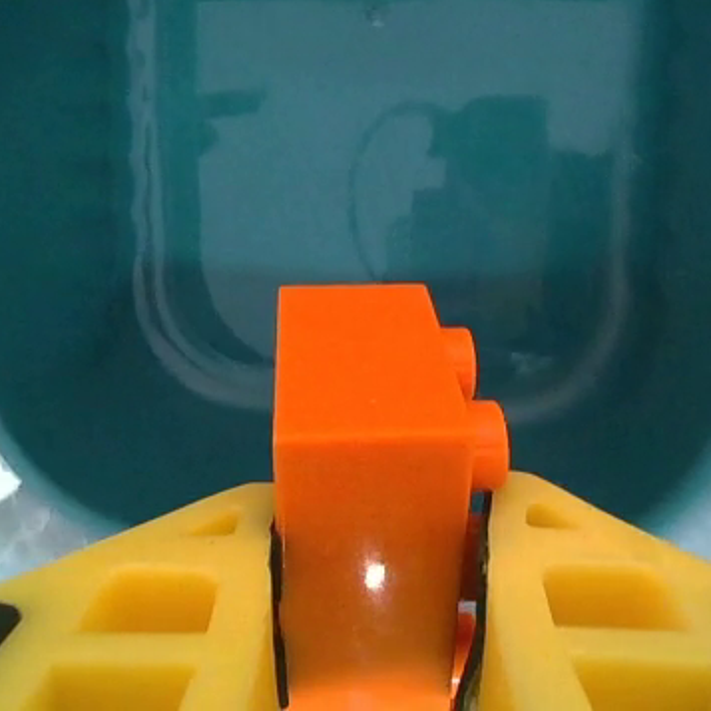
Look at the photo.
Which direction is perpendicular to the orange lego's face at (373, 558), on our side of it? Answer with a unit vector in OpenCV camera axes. (0.05, 0.49, -0.87)
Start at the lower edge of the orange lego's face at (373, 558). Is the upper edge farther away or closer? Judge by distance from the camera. closer
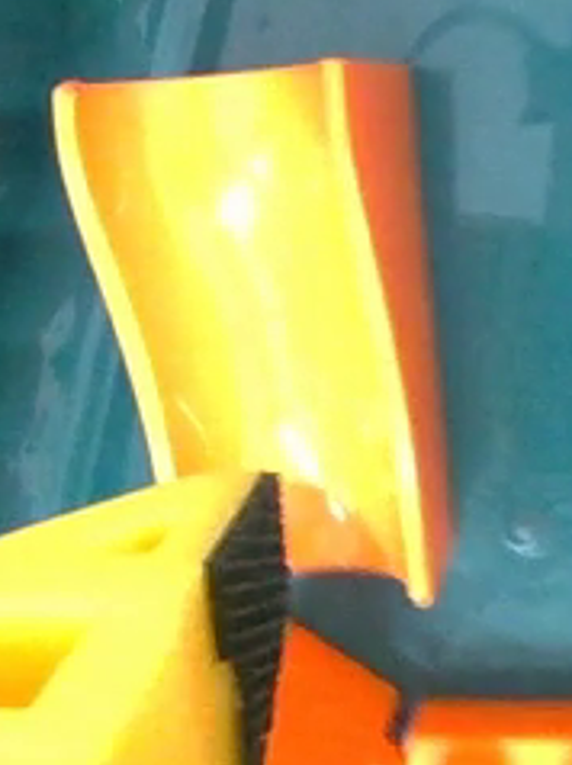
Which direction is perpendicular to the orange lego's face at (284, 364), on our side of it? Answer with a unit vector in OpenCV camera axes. (-0.19, 0.50, -0.85)
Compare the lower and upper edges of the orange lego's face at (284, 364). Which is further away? the lower edge
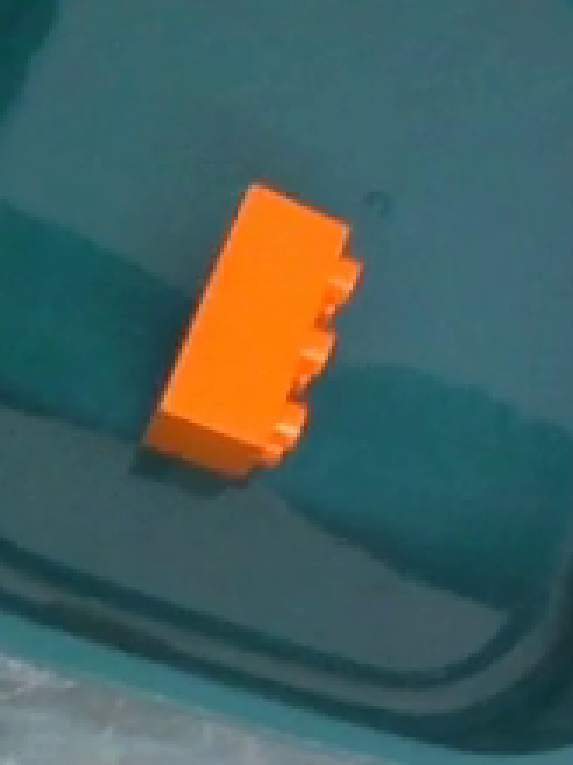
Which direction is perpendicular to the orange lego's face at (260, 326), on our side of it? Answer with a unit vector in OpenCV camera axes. (0.18, -0.25, -0.95)
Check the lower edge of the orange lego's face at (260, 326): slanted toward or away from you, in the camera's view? toward me
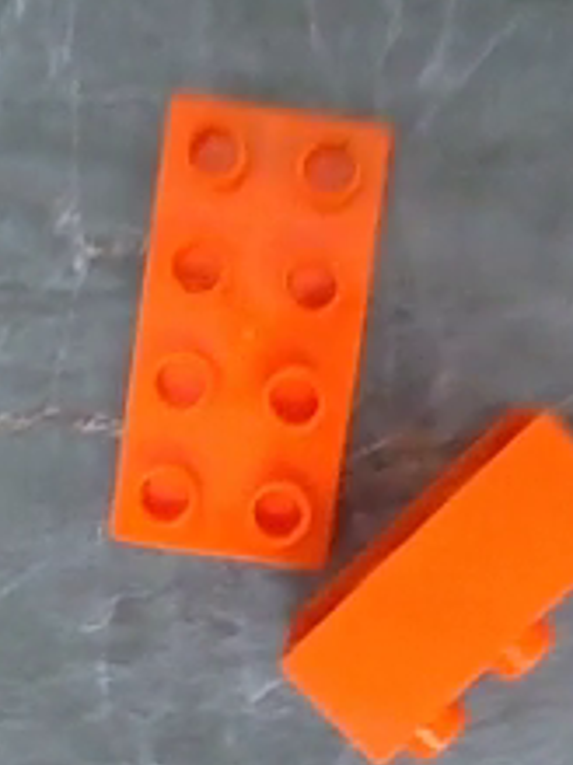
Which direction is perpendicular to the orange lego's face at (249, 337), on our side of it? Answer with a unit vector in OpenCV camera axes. (-0.01, -0.01, -1.00)
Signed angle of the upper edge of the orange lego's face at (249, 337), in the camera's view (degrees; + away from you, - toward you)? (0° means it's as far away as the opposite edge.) 2
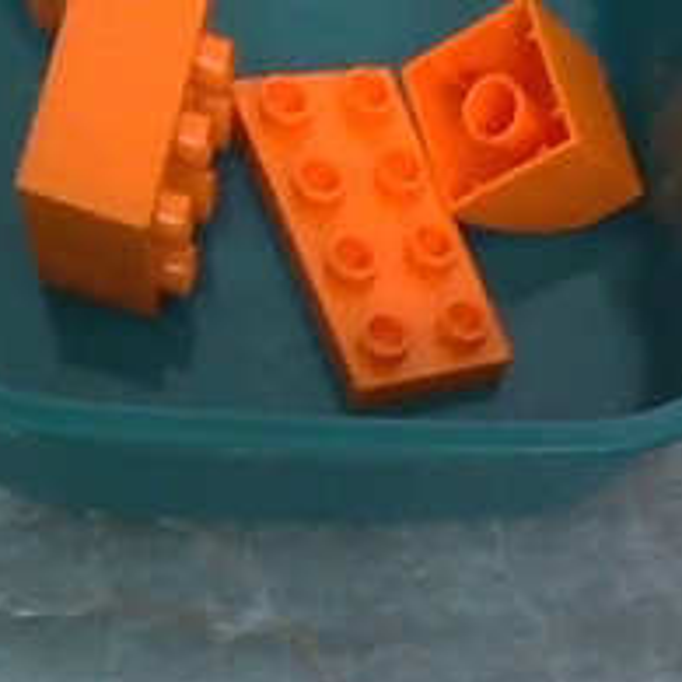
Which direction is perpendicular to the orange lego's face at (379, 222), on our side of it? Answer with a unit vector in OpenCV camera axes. (0.09, -0.42, -0.90)
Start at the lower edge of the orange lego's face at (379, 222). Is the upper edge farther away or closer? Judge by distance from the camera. farther away
